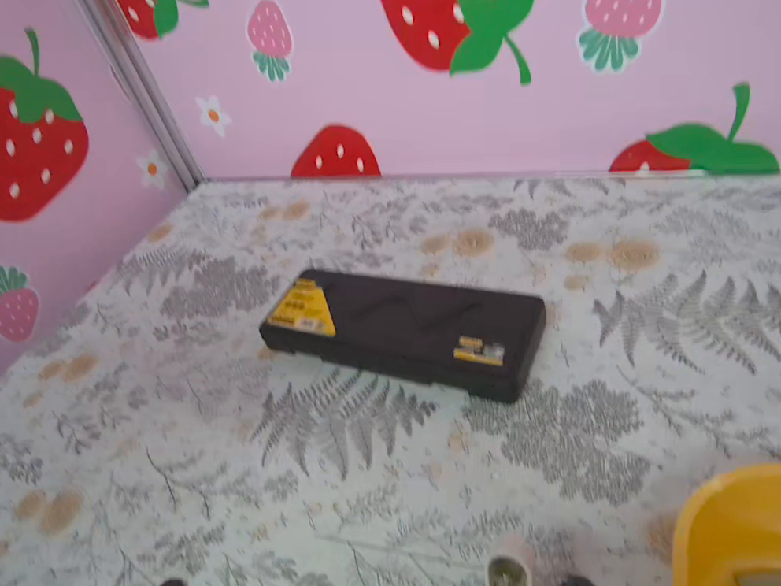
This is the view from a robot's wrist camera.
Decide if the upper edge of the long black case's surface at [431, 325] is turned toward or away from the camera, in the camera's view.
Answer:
Away.
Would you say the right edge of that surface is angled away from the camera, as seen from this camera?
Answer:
Nope.
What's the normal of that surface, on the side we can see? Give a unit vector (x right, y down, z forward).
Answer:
(-0.27, -0.74, -0.62)
